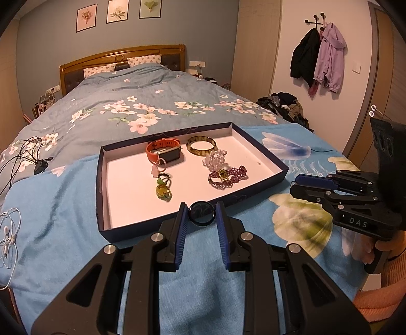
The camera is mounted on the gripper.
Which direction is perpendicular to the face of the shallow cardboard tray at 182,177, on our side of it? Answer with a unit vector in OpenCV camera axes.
x=0.08, y=-0.75, z=-0.65

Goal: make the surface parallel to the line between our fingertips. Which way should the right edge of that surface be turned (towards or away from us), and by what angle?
Turn it towards us by 3°.

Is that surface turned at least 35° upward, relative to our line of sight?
Yes.

